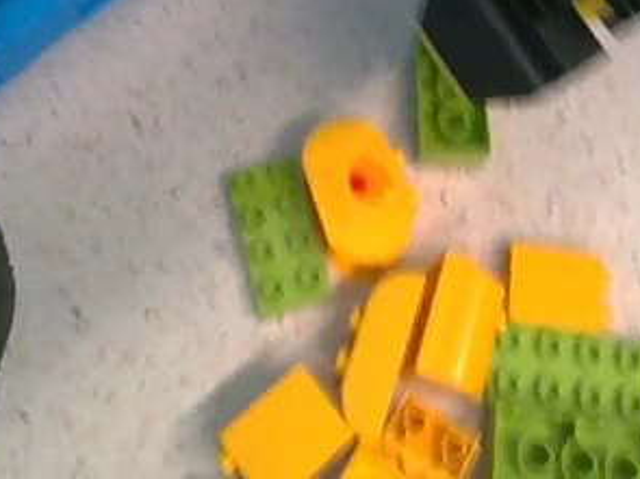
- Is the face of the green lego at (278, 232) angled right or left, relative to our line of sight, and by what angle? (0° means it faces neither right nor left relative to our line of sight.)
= 3 degrees left
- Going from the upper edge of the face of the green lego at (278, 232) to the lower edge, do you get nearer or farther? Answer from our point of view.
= nearer
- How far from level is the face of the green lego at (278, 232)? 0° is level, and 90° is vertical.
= 2 degrees
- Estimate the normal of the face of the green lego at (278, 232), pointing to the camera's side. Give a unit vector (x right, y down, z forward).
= x=-0.01, y=-0.25, z=-0.97
